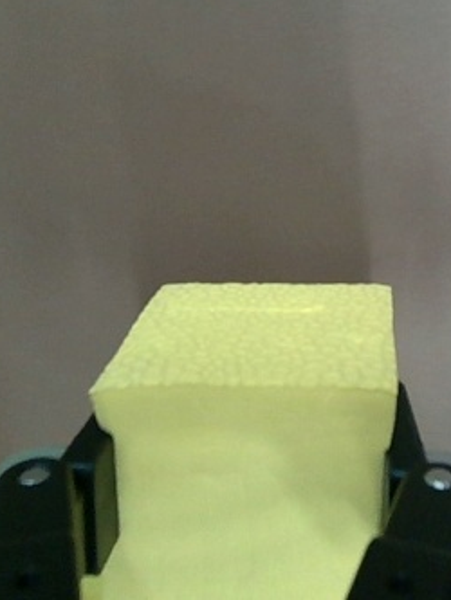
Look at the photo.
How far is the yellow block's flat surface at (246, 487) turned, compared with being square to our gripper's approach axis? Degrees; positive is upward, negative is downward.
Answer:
-4
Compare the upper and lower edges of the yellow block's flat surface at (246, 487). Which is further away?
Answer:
lower
